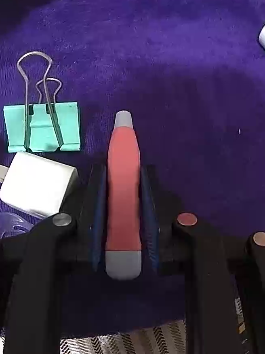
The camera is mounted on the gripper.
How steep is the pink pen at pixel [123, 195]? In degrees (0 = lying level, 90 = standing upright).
1 deg
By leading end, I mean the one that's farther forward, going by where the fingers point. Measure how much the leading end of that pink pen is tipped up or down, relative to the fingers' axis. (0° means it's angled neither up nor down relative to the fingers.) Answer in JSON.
{"direction": "up", "degrees": 40}
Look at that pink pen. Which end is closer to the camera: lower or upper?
lower
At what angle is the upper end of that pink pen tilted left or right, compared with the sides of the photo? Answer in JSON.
{"direction": "none", "degrees": 0}
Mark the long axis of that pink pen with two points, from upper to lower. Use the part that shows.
[124, 111] and [122, 279]
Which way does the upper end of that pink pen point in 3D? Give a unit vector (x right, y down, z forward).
[-0.01, -0.95, 0.32]
